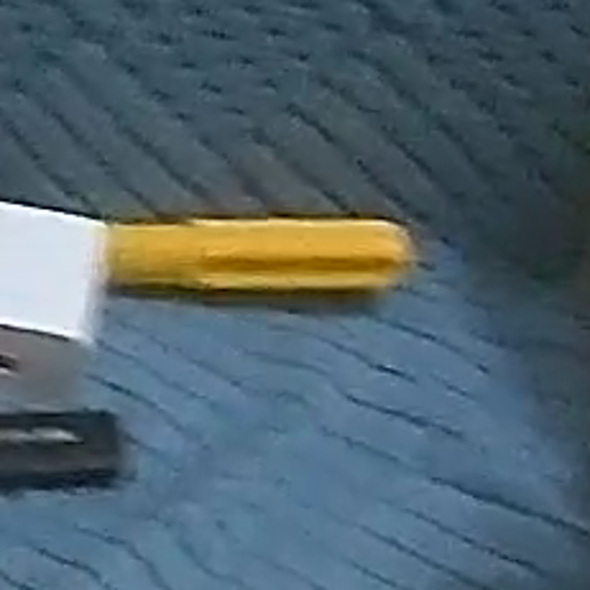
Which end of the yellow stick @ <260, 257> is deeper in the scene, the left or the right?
right
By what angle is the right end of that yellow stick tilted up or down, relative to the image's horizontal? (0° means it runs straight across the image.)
1° down
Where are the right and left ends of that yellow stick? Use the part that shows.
<409, 260> and <110, 255>
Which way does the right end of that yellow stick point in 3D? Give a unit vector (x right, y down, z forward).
(0.99, 0.02, 0.16)
